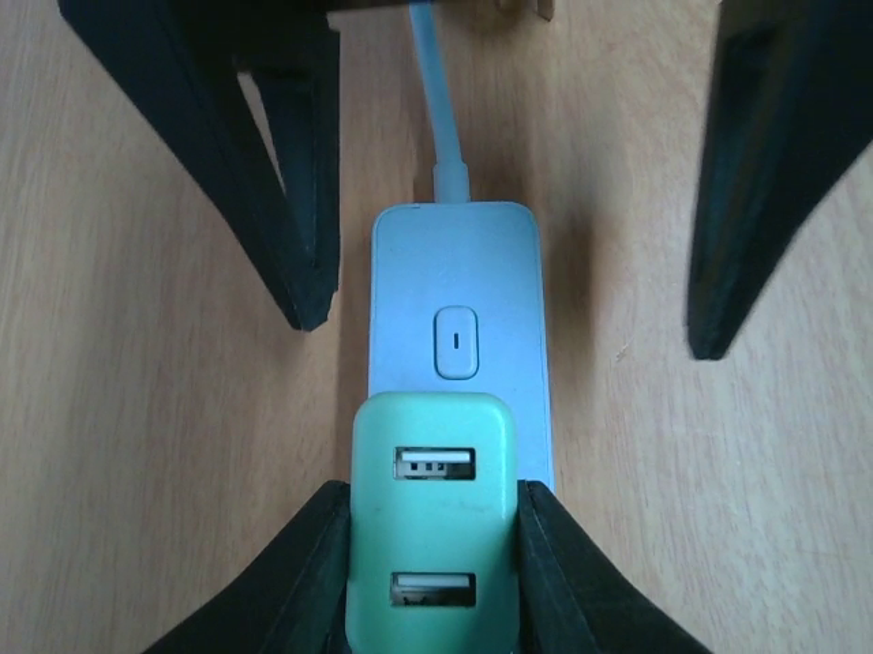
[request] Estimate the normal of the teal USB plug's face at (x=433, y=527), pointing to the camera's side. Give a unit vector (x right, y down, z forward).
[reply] [0.00, -0.24, -0.97]
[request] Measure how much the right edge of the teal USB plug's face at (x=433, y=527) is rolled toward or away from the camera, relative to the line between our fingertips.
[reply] 0°
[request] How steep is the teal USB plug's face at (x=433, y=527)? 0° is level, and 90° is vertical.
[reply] 5°
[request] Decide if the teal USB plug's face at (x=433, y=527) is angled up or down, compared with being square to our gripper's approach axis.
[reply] up
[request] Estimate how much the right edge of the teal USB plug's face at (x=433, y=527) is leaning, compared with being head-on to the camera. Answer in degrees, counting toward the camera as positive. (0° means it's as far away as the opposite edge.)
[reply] 1
